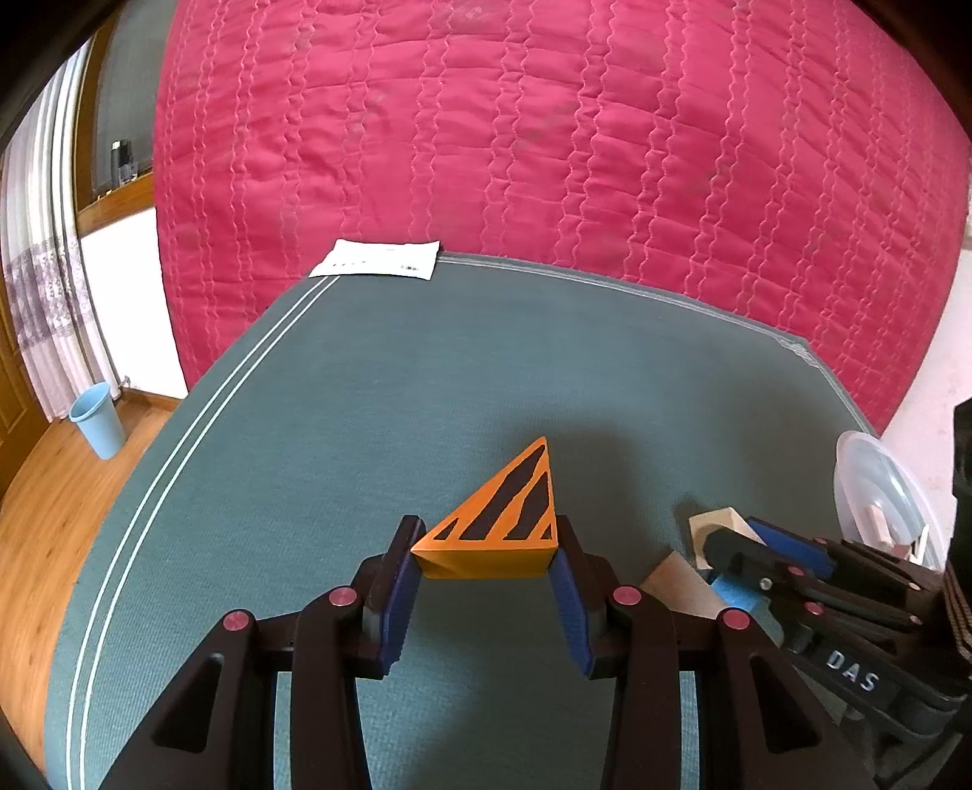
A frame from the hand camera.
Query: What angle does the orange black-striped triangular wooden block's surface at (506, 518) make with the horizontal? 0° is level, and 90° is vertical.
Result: 10°
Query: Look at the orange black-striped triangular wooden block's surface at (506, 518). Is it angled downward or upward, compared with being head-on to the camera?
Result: upward
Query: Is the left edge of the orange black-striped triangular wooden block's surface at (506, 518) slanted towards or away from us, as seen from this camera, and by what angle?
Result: away from us by 2°
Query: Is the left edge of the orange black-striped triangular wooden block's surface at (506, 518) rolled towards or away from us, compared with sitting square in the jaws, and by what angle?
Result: away from us by 4°
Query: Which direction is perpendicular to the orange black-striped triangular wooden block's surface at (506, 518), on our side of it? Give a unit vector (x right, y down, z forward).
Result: [-0.07, -0.76, -0.65]
